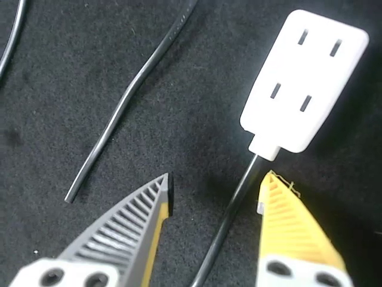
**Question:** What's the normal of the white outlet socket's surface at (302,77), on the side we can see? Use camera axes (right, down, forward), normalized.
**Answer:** [-0.36, 0.02, -0.93]

